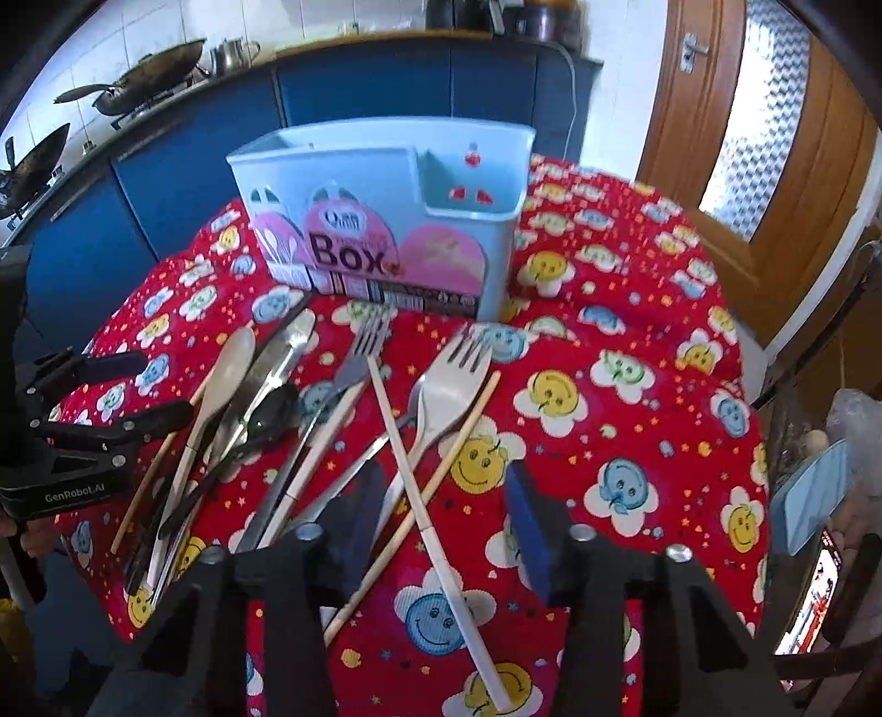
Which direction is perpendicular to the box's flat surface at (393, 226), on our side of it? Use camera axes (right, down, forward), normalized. [-0.26, 0.76, -0.59]
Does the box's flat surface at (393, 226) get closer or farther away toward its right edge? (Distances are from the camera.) Closer
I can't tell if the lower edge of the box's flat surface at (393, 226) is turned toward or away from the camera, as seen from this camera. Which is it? Away from the camera
